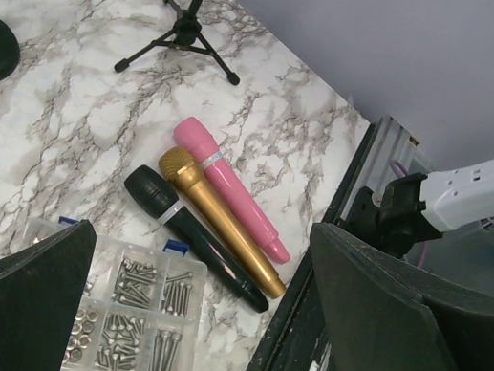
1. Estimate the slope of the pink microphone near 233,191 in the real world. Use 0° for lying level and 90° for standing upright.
5°
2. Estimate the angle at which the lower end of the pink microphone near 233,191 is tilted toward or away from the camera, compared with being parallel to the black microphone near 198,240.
toward by 6°
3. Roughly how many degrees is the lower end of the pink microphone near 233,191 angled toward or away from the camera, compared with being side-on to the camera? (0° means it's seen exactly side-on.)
away by 3°
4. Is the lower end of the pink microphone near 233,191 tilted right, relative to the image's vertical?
yes
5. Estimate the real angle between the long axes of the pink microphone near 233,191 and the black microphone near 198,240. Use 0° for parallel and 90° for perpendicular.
10°
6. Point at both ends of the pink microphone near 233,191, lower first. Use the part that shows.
284,263 and 183,120
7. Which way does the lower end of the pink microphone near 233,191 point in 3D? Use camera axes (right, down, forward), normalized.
(0.57, 0.82, 0.05)
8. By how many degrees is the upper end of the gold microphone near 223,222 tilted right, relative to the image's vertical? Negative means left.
-39
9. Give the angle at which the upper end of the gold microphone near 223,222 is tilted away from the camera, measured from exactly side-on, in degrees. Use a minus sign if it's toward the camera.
-8
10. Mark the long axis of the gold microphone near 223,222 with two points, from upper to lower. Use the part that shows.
167,152 and 282,294
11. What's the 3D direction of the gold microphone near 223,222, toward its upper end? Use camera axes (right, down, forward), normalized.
(-0.62, -0.78, -0.09)
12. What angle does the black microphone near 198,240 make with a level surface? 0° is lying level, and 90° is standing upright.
5°
